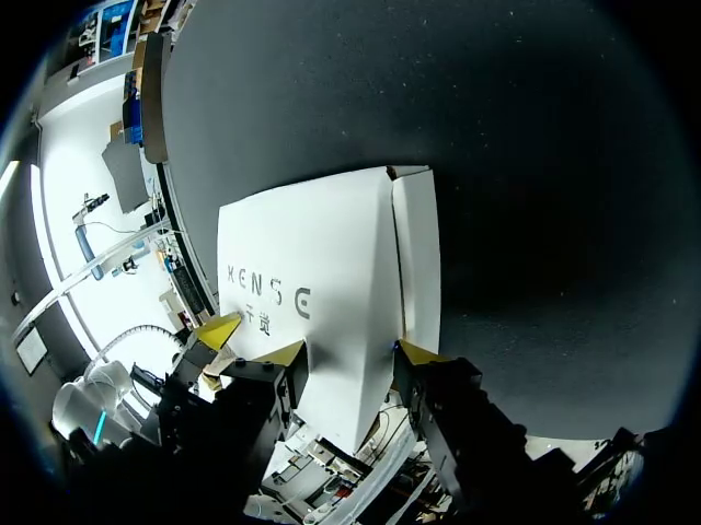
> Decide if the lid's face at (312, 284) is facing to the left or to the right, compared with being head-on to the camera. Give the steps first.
Normal (right, down, forward): x=-0.62, y=0.09, z=-0.78
Result: to the left
